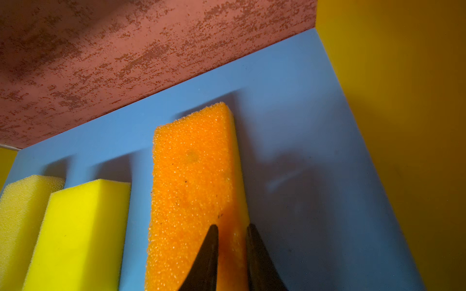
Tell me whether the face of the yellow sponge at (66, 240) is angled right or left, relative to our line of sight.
Left

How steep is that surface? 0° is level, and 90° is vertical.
2°

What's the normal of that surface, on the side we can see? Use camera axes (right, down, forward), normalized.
x=-0.33, y=-0.34, z=-0.88

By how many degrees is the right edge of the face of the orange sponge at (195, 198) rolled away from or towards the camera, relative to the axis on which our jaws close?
23° towards

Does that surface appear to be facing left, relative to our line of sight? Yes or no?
Yes

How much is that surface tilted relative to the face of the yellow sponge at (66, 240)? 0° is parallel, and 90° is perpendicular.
3°

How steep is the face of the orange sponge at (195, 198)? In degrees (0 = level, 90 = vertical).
1°

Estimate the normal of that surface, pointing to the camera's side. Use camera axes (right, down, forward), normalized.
x=-0.37, y=-0.34, z=-0.86

